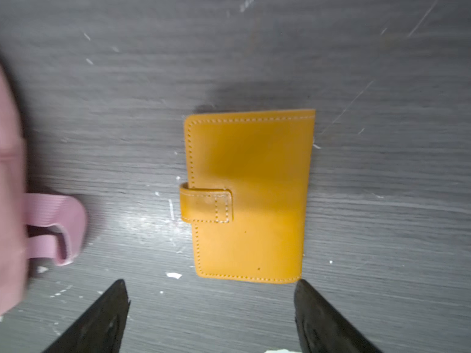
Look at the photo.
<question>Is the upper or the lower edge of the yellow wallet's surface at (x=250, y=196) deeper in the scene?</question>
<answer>the lower edge</answer>
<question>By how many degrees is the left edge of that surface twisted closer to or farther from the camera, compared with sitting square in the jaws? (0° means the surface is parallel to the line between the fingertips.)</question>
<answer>farther from the camera by 9 degrees</answer>
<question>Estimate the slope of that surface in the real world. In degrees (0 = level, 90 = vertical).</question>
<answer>1 degree</answer>
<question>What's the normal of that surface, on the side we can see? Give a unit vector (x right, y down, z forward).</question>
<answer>x=-0.04, y=0.29, z=-0.96</answer>
